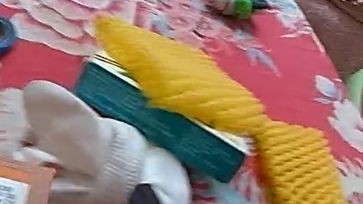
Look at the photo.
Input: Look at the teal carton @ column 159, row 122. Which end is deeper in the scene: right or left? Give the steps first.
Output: Ends: right column 236, row 173; left column 80, row 72
Axis, left to right (right, down, forward): x=0.82, y=0.53, z=0.19
Result: Right
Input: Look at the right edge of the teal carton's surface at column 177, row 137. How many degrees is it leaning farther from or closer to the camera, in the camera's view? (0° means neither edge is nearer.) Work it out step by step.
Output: Normal (right, down, forward): x=0.02, y=0.30, z=-0.96
Result: 0 degrees
